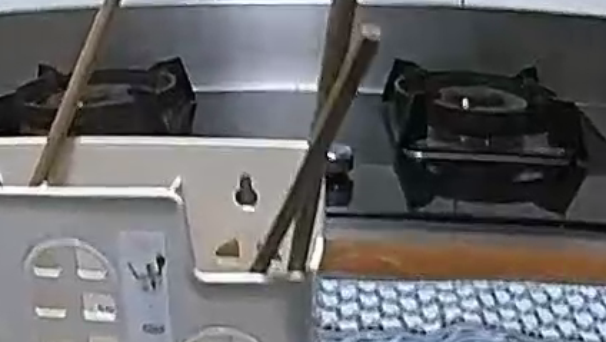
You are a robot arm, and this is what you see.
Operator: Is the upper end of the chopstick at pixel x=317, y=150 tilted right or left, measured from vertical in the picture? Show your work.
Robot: Ends: upper x=372, y=26; lower x=260, y=274
Result: right
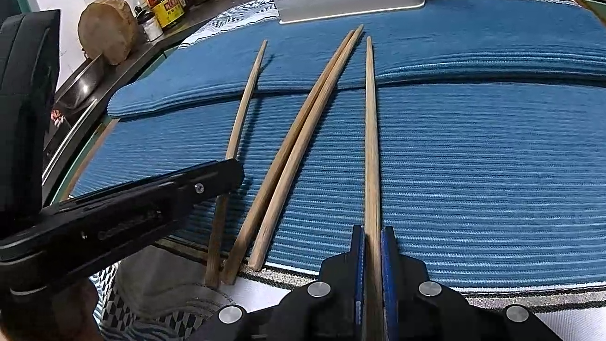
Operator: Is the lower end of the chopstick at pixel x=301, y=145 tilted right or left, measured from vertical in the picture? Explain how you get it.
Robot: Ends: lower x=252, y=270; upper x=360, y=24
Result: left
